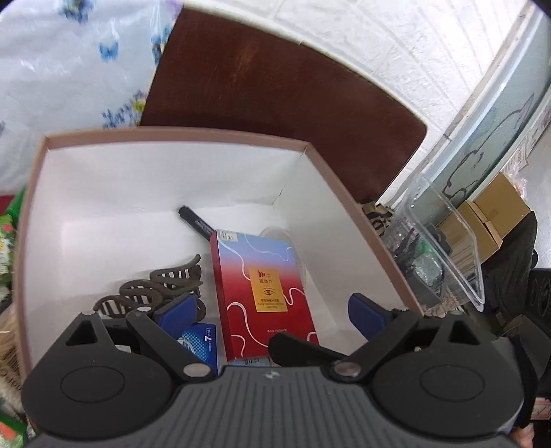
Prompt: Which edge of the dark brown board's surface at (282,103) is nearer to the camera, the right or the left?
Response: Left

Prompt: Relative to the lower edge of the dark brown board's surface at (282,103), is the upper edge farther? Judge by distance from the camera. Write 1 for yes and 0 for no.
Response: 0

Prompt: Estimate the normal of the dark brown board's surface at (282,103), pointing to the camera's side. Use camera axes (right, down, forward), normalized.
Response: x=0.41, y=0.73, z=-0.54

